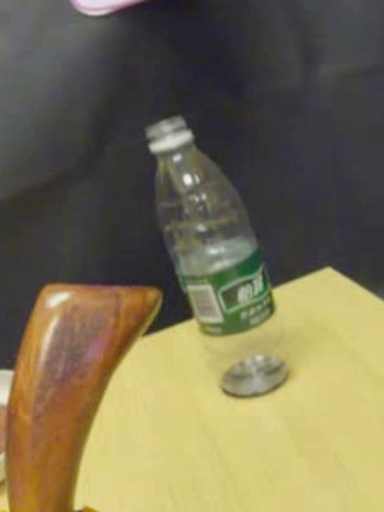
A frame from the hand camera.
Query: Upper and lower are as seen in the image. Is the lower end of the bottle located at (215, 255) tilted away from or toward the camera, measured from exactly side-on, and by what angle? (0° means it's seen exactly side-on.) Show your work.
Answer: Ends: lower (254, 395); upper (164, 119)
Axis, upper to lower (right, down, forward): x=0.28, y=0.94, z=0.20
Result: Away by 13°.
